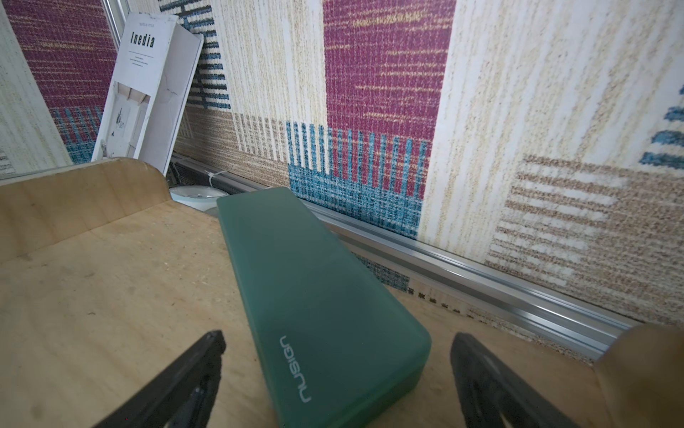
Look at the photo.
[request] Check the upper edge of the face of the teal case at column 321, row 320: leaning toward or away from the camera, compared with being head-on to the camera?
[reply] away from the camera
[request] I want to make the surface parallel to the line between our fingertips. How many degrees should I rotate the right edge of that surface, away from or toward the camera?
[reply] turn it toward the camera by 1 deg
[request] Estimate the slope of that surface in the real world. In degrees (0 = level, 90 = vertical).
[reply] 0 deg
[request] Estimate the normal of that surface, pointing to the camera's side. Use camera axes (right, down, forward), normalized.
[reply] x=0.03, y=-0.88, z=-0.48
